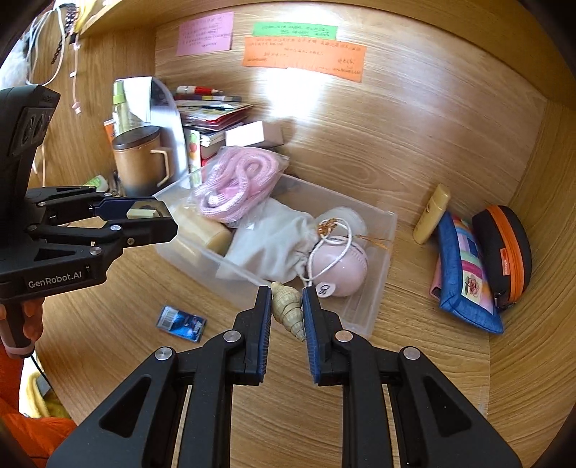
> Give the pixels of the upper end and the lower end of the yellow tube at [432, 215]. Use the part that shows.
[445, 186] and [416, 243]
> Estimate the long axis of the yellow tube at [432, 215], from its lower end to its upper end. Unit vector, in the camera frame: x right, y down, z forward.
[0.09, -0.75, -0.65]
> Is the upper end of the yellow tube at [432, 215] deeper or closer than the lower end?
closer
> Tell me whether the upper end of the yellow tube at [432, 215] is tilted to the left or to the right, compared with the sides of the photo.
to the right
